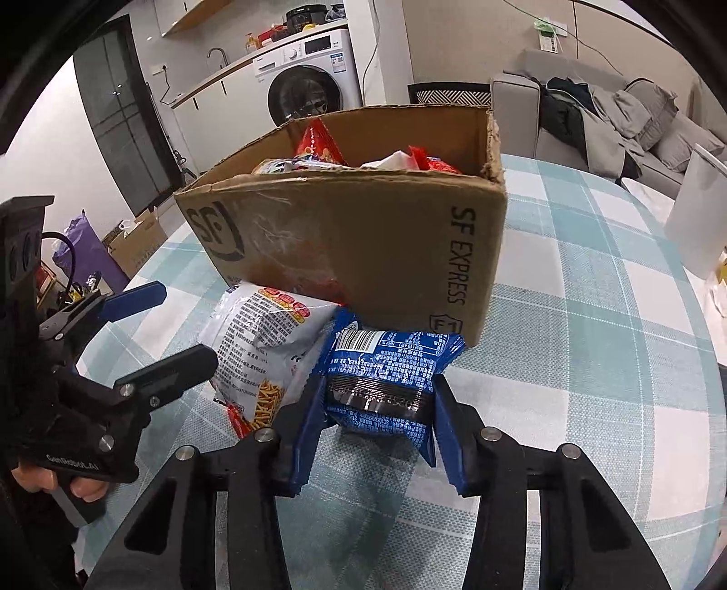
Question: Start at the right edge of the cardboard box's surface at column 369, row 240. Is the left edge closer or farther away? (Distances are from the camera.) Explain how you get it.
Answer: Normal (right, down, forward): (-0.40, 0.70, -0.59)
Result: Farther away

